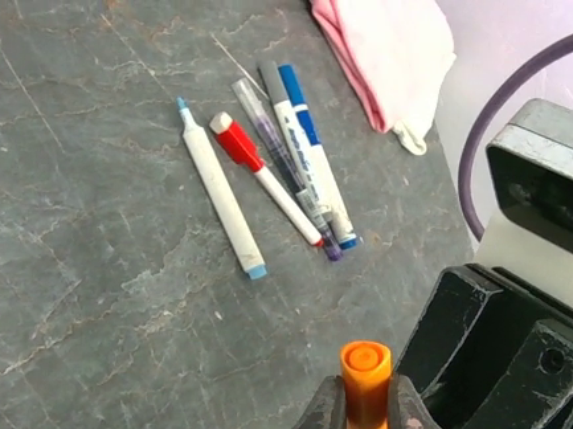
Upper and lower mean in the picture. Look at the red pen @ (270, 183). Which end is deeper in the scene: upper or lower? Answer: Lower
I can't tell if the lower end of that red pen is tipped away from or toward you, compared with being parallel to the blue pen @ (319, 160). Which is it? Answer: Away
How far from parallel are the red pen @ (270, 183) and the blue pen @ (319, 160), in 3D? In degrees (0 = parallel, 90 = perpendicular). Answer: 39°
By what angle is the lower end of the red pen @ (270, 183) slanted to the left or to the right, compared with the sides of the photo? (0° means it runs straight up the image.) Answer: Right by 40°
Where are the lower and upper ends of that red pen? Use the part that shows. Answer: (321, 245) and (214, 116)
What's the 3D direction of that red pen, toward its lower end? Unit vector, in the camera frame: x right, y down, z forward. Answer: (0.58, 0.68, 0.45)
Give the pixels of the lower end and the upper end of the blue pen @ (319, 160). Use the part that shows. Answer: (350, 248) and (285, 64)
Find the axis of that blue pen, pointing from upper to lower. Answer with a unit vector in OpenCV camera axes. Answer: (0.33, 0.93, -0.13)
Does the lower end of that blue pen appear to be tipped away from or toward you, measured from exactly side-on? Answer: Toward
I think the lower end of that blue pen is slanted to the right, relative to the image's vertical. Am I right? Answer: Yep
